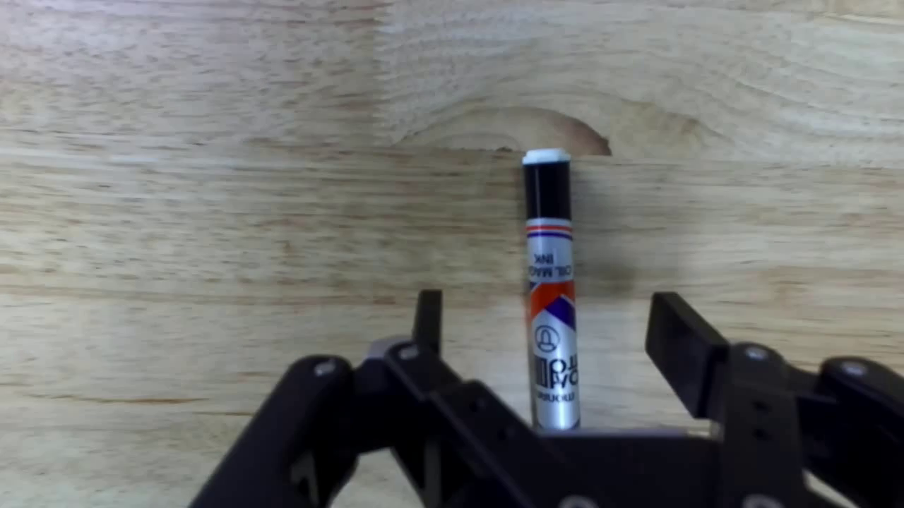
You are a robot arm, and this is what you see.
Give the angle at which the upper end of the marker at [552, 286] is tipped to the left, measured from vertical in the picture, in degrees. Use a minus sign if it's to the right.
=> 3
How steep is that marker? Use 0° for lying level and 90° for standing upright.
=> 4°
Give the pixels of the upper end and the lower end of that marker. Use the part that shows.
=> [544, 149] and [559, 429]
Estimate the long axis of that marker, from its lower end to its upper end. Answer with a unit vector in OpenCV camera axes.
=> (-0.07, -1.00, -0.07)
